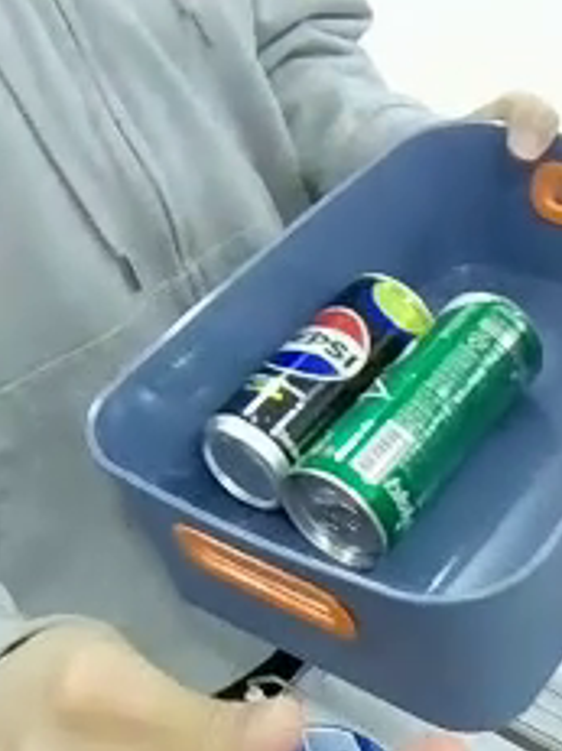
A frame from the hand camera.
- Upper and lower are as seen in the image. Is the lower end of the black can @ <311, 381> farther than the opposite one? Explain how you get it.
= Ends: lower <216, 480>; upper <407, 284>
Axis, upper to lower (right, down, forward): x=-0.58, y=0.59, z=-0.56
Result: No.
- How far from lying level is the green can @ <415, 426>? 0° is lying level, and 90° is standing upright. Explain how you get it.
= Ends: upper <517, 308>; lower <314, 546>
Axis, lower to upper (right, down, forward): x=0.58, y=-0.61, z=0.53
Up: x=-0.19, y=-0.73, z=-0.66
Result: 1 degree.
